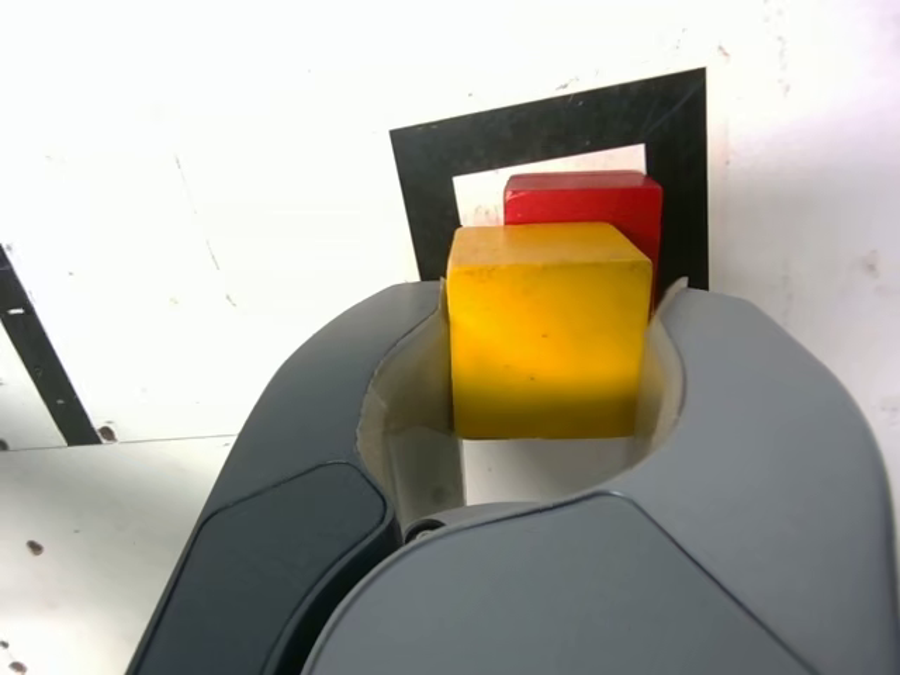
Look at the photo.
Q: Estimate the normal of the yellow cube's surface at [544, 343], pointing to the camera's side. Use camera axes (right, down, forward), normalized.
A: (-0.09, 0.22, -0.97)
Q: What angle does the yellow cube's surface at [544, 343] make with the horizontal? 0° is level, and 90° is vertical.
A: 11 degrees.
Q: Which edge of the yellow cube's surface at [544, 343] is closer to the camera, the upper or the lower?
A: The upper edge.
